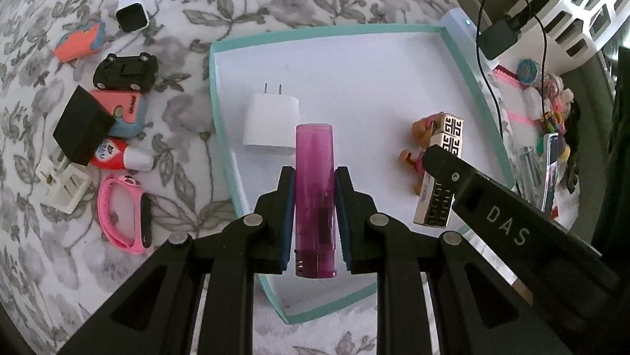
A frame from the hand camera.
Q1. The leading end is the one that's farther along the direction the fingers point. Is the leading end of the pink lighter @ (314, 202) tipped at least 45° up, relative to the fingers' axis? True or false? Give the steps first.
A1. Ends: upper (313, 123); lower (315, 279)
Axis, lower to upper (right, down, forward): x=-0.01, y=-1.00, z=0.07
Fingers: x=-0.02, y=-0.51, z=0.86
Result: true

